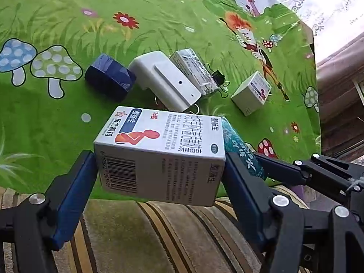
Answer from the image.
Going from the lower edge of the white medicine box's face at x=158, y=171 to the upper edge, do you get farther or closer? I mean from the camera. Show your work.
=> Normal (right, down, forward): x=-0.06, y=0.55, z=-0.83
Result: Closer
